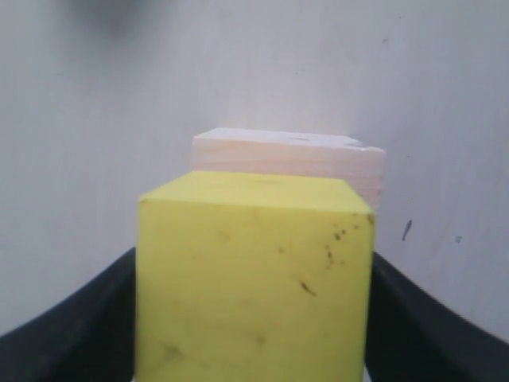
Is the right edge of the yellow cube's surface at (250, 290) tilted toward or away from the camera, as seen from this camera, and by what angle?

toward by 6 deg

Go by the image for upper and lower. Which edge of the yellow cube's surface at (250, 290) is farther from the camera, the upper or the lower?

lower

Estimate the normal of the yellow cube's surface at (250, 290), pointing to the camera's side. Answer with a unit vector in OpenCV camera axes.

x=-0.09, y=0.17, z=-0.98

